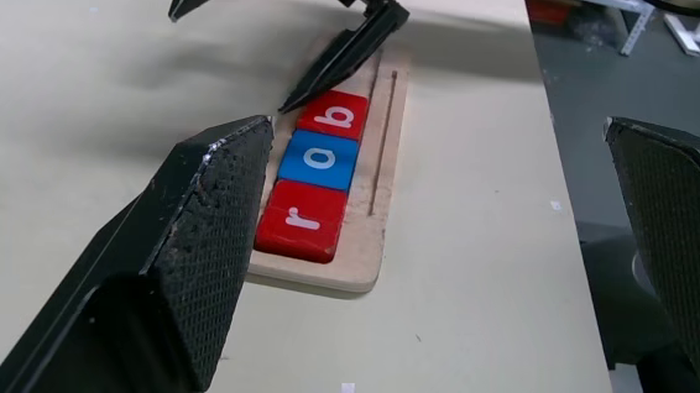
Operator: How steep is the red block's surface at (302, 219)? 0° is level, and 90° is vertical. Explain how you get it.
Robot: Normal (right, down, forward): (0.10, -0.61, -0.79)
Up: (0.11, -0.61, -0.78)
Result: 0 degrees.
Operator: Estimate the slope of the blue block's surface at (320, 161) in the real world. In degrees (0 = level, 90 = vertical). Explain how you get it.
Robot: Normal (right, down, forward): (0.10, -0.61, -0.79)
Up: (0.11, -0.61, -0.78)
Result: 1 degree.
